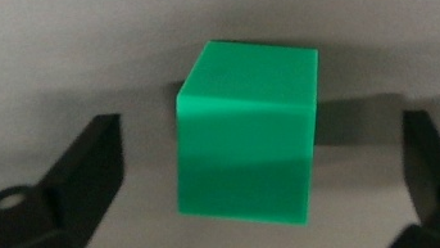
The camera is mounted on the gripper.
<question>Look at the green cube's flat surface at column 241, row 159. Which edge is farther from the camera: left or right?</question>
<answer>The left edge</answer>
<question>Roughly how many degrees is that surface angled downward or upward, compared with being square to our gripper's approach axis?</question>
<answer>Downward by 3 deg</answer>
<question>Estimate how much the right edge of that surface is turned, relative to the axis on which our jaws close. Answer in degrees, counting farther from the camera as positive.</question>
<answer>-5</answer>
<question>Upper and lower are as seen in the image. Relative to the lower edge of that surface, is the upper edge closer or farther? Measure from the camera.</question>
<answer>Closer</answer>
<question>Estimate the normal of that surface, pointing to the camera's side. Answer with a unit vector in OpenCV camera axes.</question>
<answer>x=-0.22, y=0.50, z=-0.84</answer>
